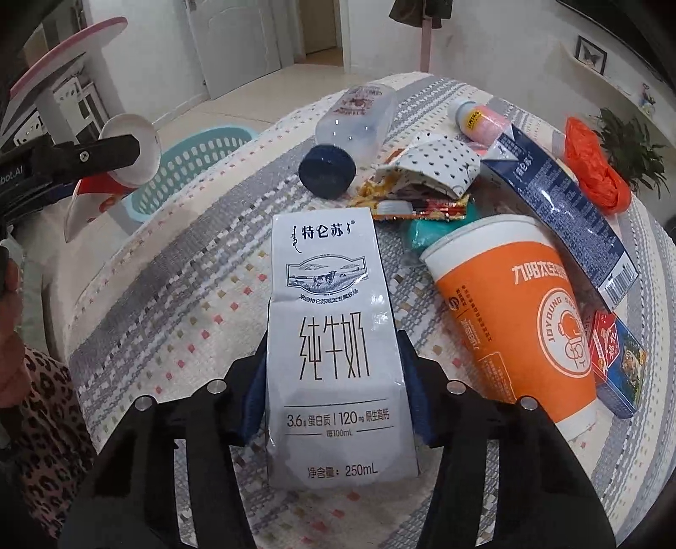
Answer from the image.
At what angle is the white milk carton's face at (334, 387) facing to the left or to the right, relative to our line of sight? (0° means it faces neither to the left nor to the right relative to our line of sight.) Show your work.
Normal (right, down, forward): x=-0.02, y=-0.56, z=-0.83
Result: left by 2°
